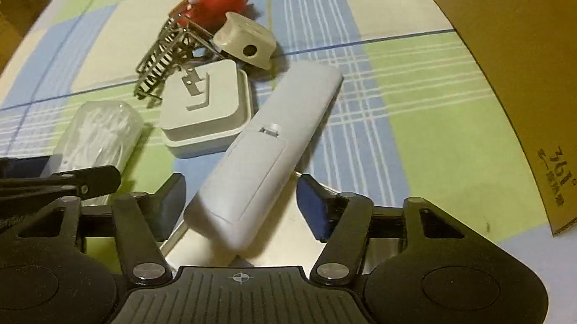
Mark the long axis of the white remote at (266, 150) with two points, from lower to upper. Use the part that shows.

(205, 238) and (324, 60)

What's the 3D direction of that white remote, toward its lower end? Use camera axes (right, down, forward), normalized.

(-0.43, 0.73, -0.54)

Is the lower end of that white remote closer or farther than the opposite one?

closer

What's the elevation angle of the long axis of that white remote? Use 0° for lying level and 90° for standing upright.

11°

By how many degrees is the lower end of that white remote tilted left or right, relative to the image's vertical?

34° left

